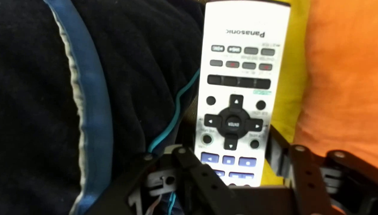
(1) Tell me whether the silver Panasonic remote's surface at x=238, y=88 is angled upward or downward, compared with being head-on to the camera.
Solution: downward
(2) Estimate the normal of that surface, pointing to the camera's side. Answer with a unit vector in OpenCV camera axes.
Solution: [-0.14, 0.24, -0.96]
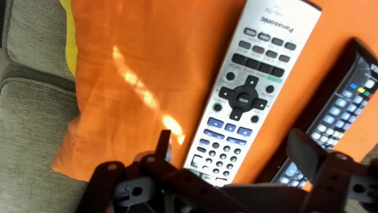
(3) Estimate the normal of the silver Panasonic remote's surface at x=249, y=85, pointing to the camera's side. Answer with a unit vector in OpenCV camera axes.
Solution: [-0.03, 0.39, -0.92]
